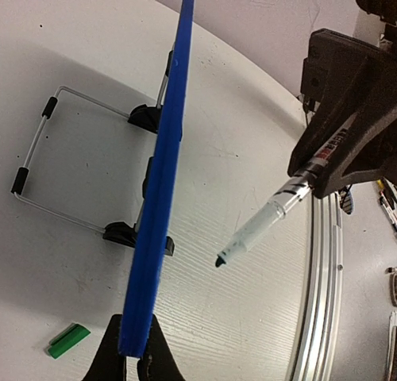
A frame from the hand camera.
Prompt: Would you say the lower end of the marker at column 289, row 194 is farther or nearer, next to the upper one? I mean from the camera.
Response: Nearer

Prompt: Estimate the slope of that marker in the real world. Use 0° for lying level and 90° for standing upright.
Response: 26°

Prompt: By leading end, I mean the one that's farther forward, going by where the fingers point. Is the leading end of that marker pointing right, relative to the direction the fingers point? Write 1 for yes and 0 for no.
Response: 1

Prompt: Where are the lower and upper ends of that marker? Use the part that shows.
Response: column 215, row 265 and column 356, row 114

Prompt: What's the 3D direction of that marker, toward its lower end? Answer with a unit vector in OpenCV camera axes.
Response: [-0.74, 0.62, -0.26]

